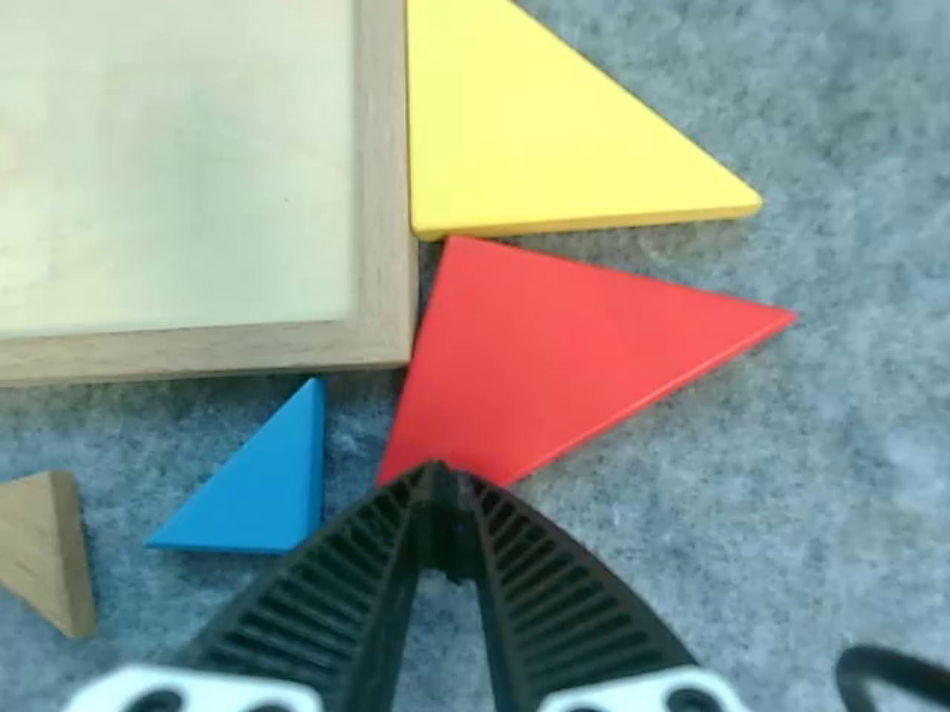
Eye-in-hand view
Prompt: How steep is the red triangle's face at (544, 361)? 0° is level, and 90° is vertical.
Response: 2 degrees

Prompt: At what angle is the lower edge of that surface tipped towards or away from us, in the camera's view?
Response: 8 degrees towards

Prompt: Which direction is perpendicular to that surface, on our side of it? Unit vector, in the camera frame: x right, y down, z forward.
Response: (-0.15, -0.15, -0.98)

